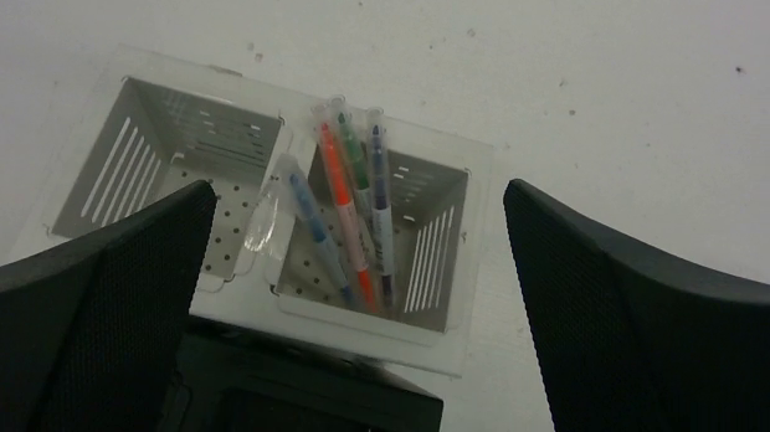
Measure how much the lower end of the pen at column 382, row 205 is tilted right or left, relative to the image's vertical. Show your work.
Ends: lower column 391, row 307; upper column 373, row 108
Result: 5 degrees right
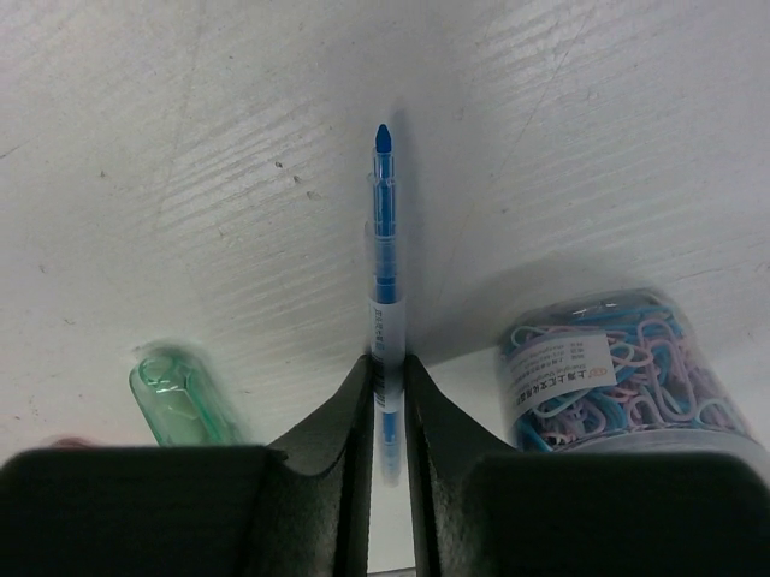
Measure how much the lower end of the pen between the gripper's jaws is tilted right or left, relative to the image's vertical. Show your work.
Ends: lower column 390, row 480; upper column 382, row 125
Result: 1 degree right
